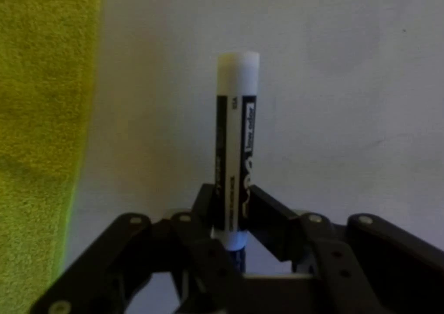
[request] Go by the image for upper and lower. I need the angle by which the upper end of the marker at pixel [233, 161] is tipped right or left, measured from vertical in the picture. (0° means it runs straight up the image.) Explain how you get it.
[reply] Ends: upper [237, 52]; lower [228, 270]
Result: right by 2 deg
